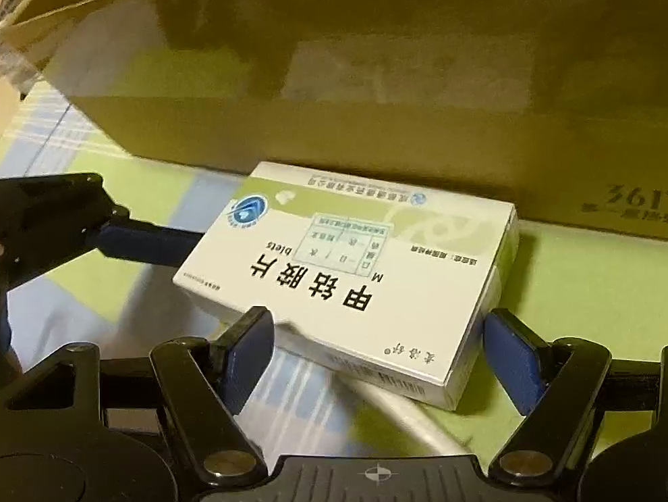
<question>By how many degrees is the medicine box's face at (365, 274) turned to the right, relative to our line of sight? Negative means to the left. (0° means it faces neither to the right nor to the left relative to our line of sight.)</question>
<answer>-21</answer>
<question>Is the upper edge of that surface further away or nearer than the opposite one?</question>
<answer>Further away</answer>
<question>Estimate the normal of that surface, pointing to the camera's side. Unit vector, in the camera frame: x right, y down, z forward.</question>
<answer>x=-0.37, y=-0.49, z=-0.79</answer>
